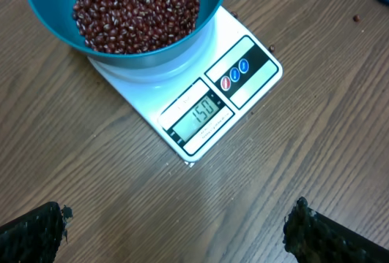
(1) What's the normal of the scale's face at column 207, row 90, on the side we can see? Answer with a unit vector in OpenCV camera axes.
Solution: x=0.11, y=-0.10, z=-0.99
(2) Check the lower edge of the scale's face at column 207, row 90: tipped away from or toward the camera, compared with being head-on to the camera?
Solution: toward
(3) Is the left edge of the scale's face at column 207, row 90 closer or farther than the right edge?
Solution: closer
